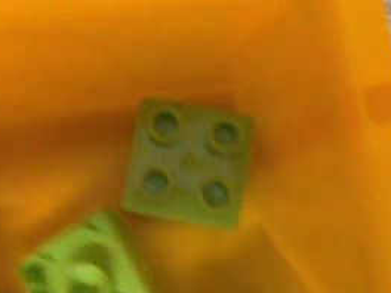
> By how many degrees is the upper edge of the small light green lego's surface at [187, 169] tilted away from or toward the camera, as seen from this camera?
away by 8 degrees
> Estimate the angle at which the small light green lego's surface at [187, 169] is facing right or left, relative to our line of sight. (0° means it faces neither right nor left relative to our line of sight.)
right by 6 degrees
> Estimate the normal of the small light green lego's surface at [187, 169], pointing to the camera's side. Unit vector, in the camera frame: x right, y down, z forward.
x=0.12, y=-0.17, z=-0.98
